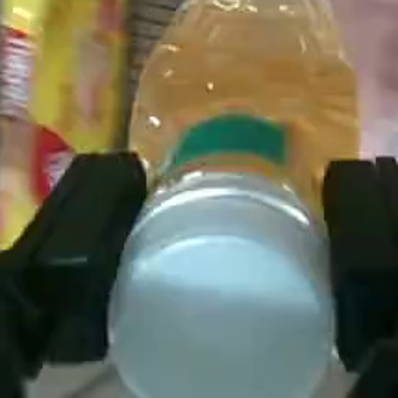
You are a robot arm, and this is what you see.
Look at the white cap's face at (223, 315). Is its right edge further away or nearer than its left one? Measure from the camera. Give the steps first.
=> Normal (right, down, forward): [-0.16, 0.47, -0.87]
Result: Nearer.
